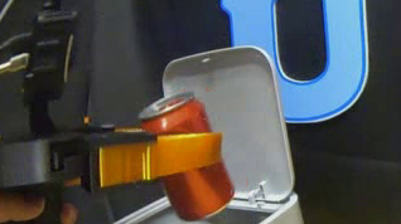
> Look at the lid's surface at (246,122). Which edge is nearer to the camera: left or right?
right
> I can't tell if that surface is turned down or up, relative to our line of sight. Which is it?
down
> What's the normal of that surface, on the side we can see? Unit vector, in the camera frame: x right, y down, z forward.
x=-0.77, y=0.22, z=-0.59
